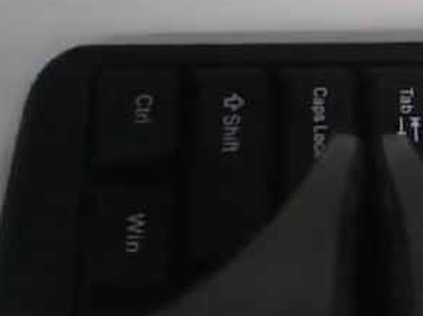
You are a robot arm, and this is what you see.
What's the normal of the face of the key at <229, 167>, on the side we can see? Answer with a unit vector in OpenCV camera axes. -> [-0.09, -0.19, -0.98]
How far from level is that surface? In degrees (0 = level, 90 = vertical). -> 3°
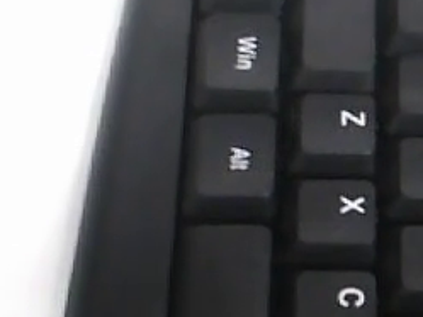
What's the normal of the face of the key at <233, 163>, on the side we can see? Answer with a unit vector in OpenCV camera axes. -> [-0.22, -0.53, -0.82]
